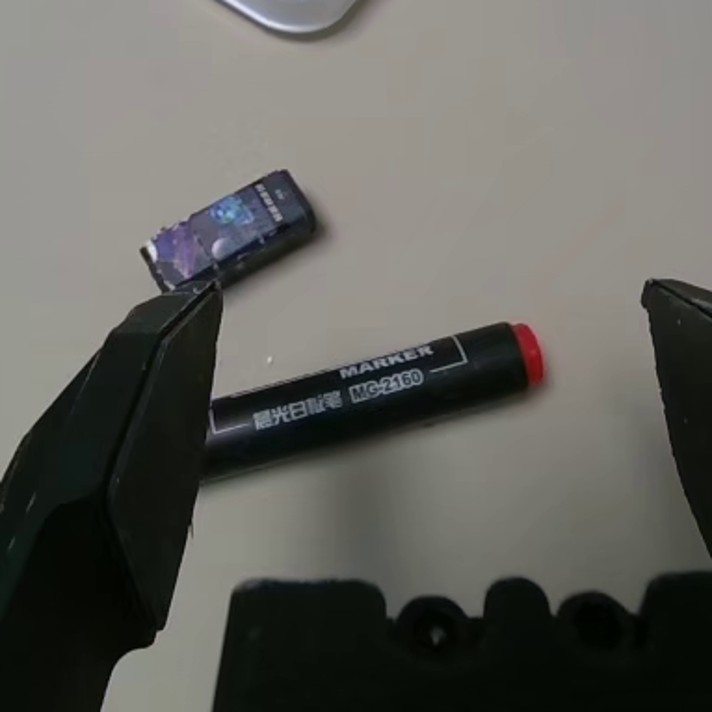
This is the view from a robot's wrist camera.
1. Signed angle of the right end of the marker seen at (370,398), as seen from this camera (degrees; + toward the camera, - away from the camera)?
-2
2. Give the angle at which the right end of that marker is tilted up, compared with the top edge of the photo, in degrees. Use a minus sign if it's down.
17
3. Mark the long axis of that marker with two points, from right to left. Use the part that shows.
(540,346) and (196,451)
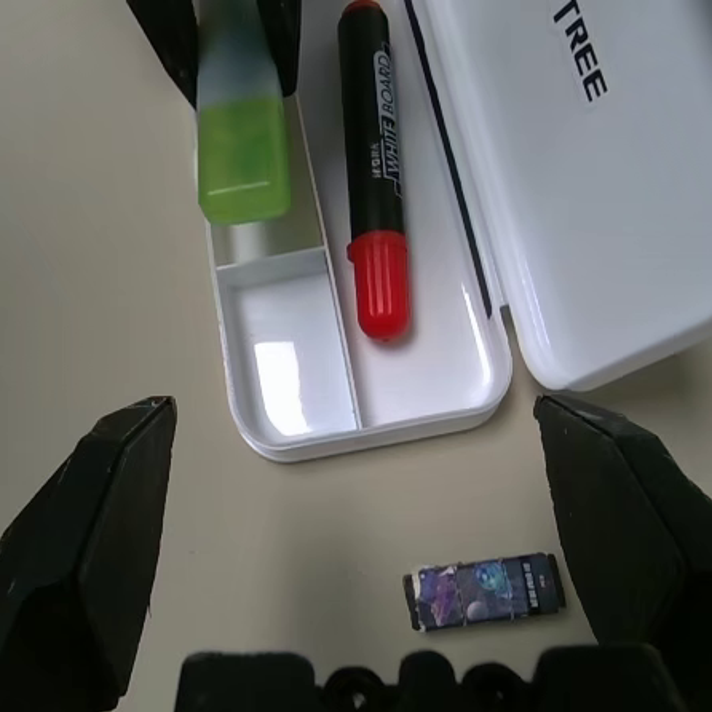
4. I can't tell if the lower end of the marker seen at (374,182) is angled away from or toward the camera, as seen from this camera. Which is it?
Toward
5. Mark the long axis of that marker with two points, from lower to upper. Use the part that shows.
(387,340) and (360,0)
